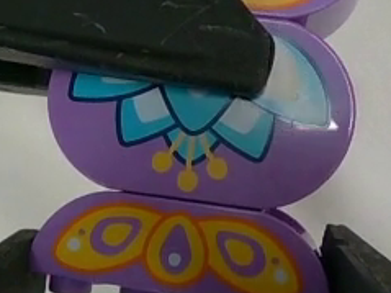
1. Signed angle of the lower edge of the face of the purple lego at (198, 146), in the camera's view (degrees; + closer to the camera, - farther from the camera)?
-3
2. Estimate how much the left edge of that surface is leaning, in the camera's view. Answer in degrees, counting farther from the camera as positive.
8
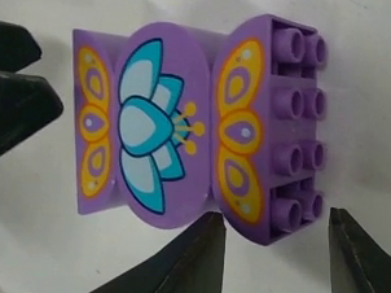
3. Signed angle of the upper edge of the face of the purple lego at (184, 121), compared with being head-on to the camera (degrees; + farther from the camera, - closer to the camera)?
-1
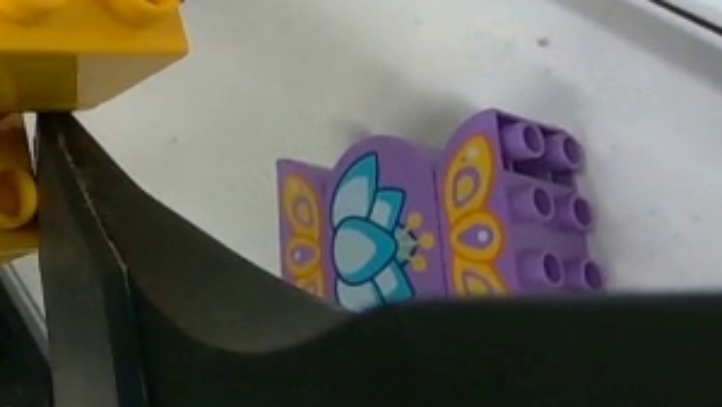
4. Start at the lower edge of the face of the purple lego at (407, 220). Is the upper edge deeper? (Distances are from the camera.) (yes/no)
yes
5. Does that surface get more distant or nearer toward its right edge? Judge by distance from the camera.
nearer
